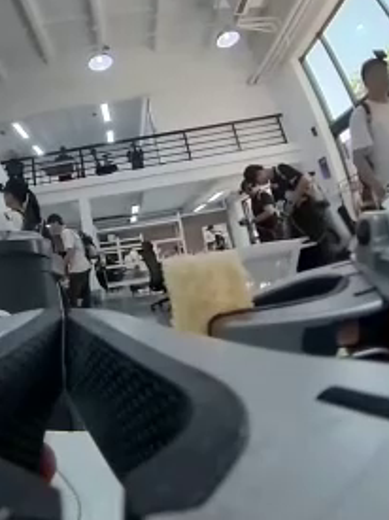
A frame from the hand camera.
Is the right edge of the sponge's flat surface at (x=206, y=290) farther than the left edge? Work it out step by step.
Normal (right, down, forward): [0.39, -0.13, -0.91]
Result: yes
